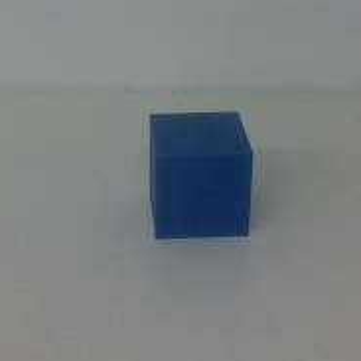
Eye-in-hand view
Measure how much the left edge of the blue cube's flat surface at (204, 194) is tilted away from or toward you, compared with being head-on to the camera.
11° toward me

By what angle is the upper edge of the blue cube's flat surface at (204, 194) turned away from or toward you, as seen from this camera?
38° toward me

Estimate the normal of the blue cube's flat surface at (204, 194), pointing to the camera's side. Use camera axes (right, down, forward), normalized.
x=0.13, y=0.60, z=-0.79

